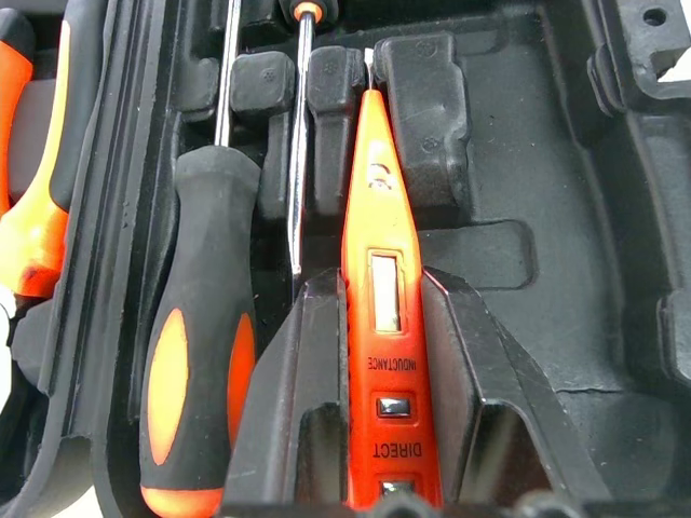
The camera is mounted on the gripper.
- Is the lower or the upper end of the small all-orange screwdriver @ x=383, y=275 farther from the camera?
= Upper
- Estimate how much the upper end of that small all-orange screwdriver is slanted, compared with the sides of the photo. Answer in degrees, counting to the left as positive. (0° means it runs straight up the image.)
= 3
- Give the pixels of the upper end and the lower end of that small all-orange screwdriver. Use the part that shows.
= x=370, y=49 and x=396, y=508
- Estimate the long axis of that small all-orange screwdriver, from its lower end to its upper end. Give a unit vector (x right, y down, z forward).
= (-0.01, -0.87, 0.49)
